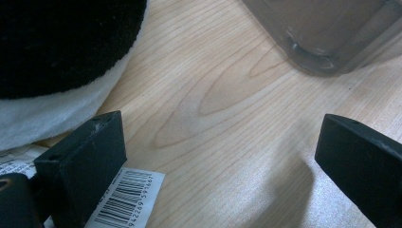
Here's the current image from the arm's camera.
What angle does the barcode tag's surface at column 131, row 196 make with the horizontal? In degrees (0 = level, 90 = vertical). 3 degrees
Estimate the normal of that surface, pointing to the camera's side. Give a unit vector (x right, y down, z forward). (0.10, -0.47, -0.88)
